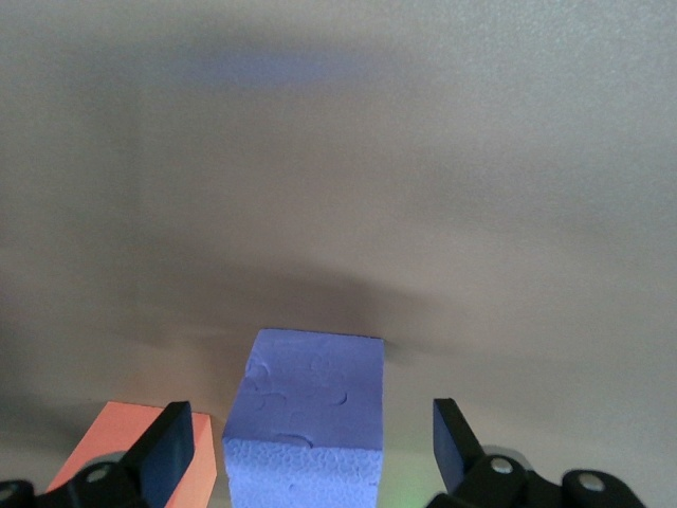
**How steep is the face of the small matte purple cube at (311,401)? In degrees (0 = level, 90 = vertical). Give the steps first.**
Normal (right, down, forward): [0.04, -0.89, -0.45]
Up: [-0.09, 0.49, -0.87]
Result: 87°

